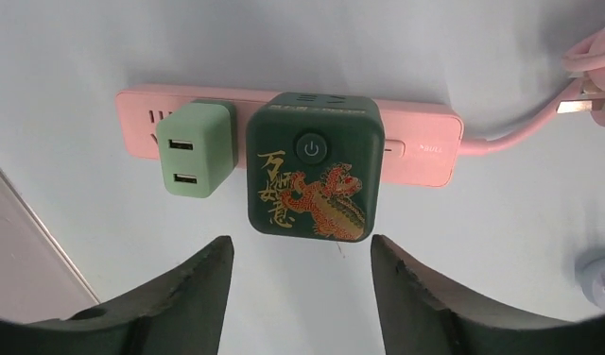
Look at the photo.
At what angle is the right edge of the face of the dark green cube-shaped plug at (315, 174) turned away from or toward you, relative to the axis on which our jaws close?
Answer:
toward me by 10°
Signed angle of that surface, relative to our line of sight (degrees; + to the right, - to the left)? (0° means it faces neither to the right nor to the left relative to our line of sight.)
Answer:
-9
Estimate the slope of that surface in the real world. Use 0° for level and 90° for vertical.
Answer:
7°
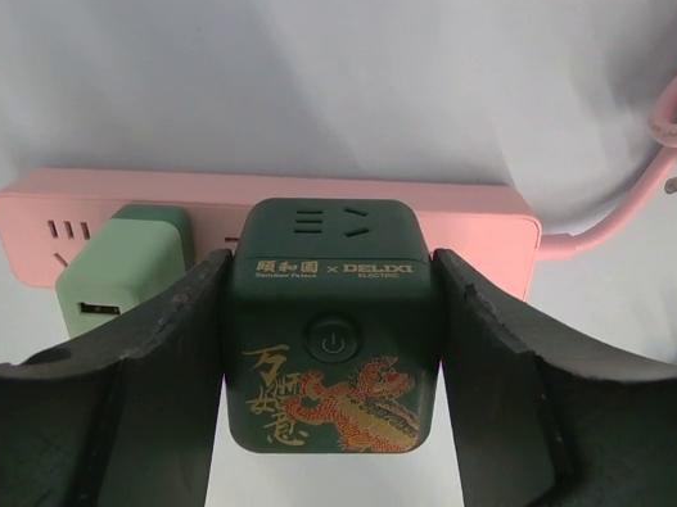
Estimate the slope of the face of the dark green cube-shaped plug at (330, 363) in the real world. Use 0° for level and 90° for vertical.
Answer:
9°
